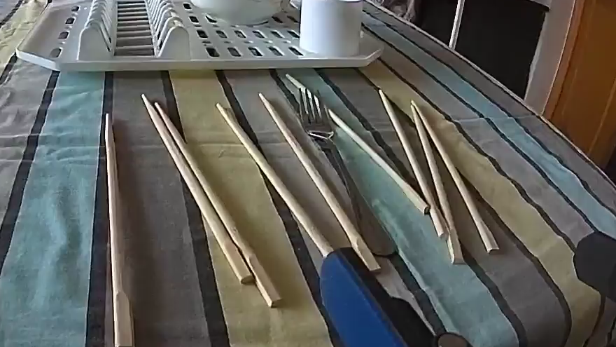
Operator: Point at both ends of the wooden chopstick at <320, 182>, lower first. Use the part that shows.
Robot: <376, 272> and <259, 94>
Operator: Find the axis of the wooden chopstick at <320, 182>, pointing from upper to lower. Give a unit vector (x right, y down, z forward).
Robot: x=0.39, y=0.59, z=-0.71
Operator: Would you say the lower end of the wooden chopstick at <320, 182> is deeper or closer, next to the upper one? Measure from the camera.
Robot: closer
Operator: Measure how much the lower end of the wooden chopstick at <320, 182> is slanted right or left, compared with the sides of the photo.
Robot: right by 33°
